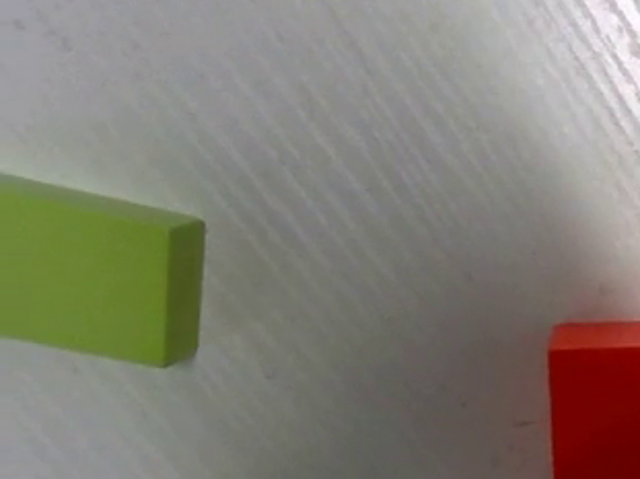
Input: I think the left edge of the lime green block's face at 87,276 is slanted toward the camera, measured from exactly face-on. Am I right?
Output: no
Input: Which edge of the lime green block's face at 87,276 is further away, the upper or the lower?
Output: lower
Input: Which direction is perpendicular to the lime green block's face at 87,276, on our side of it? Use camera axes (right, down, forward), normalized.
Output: (-0.29, 0.09, -0.95)
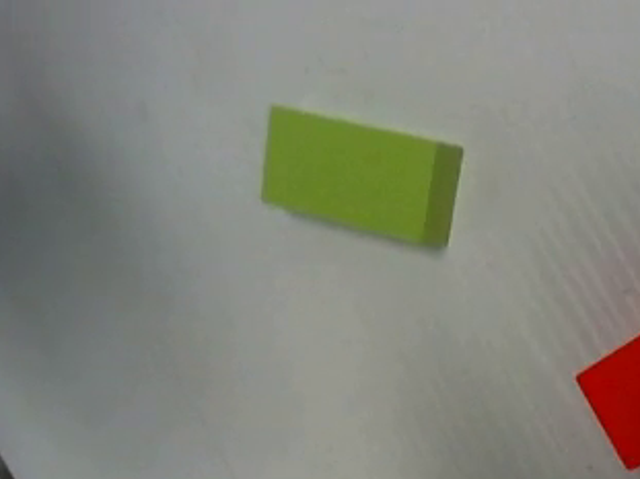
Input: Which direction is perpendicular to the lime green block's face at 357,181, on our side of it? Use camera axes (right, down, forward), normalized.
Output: (-0.63, -0.01, -0.78)
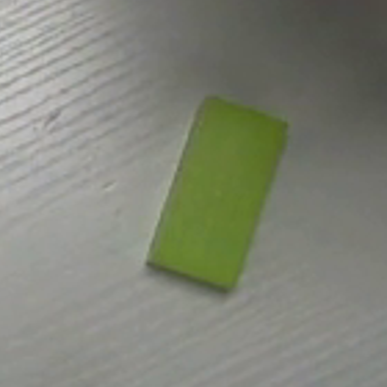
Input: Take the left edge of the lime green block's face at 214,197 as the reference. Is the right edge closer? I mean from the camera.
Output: no
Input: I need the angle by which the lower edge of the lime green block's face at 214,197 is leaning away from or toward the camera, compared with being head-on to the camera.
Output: toward by 5 deg
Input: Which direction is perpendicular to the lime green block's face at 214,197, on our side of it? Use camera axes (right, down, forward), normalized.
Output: (0.14, -0.09, -0.99)
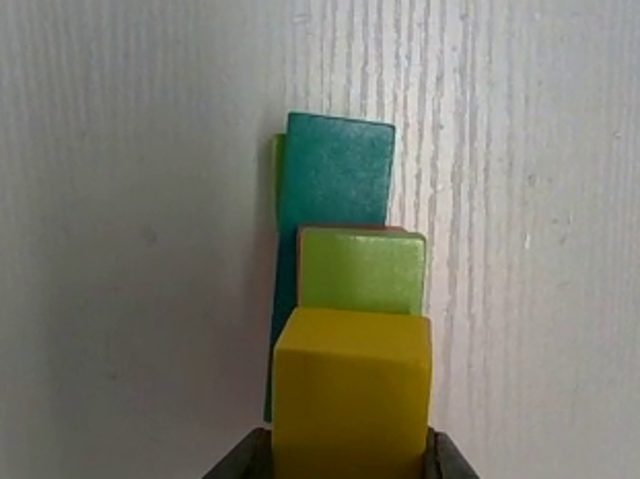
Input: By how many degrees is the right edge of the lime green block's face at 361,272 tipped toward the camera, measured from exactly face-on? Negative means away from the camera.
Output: -5
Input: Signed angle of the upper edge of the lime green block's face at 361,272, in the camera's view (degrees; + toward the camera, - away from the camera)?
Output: 5
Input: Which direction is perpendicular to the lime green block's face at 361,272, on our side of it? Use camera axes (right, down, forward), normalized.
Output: (0.03, 0.05, -1.00)
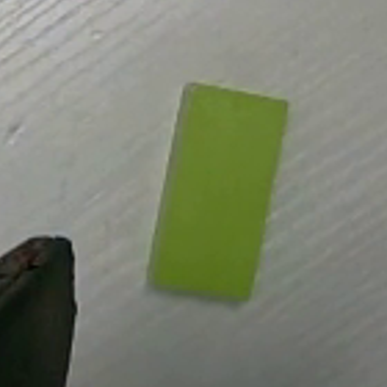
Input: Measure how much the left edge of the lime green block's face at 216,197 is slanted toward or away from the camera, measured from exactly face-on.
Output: toward by 7 deg
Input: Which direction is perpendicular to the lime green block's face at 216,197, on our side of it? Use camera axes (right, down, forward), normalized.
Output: (0.11, 0.05, -0.99)
